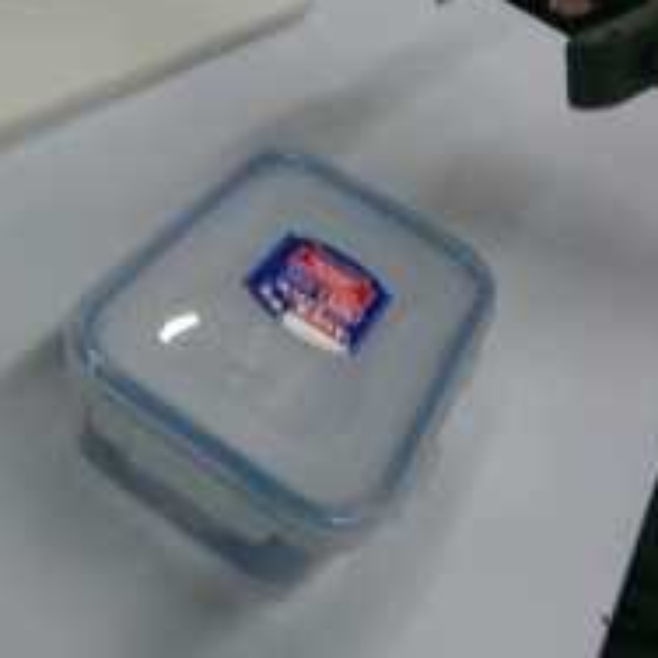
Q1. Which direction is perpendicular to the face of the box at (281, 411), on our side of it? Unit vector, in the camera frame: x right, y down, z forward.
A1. x=0.33, y=-0.61, z=-0.72

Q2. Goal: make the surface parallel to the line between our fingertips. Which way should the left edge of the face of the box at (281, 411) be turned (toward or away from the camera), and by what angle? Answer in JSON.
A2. {"turn": "away", "degrees": 16}

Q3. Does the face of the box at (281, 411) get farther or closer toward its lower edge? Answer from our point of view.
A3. Closer

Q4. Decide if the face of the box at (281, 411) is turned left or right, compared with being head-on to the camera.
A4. Right

